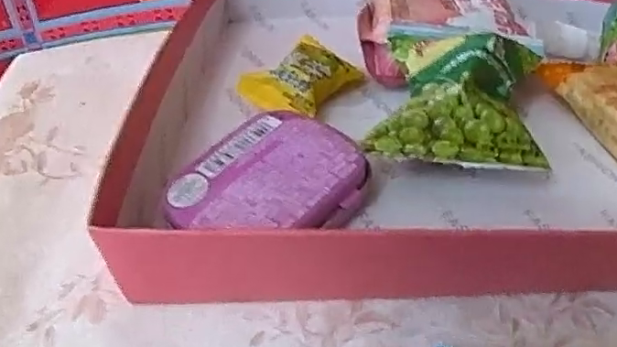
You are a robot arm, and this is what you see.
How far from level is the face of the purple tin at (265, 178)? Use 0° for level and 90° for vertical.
2 degrees

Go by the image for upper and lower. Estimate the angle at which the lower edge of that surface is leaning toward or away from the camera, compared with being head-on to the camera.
45 degrees toward

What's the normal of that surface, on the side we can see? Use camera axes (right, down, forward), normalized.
x=-0.07, y=-0.70, z=-0.71

